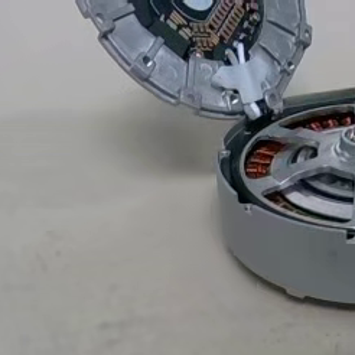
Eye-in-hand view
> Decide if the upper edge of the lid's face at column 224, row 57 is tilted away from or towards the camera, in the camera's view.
away from the camera
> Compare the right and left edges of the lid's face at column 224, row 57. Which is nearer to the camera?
the left edge
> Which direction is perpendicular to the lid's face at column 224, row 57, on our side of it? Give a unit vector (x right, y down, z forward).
x=0.30, y=-0.43, z=-0.85
